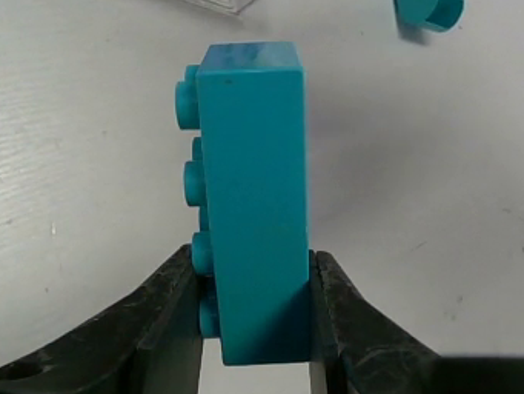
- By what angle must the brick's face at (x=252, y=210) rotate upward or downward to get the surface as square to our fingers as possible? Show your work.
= Normal (right, down, forward): [0.03, 0.36, -0.93]
Fingers: [0.03, -0.78, 0.63]
Result: Turn it down by 30 degrees.
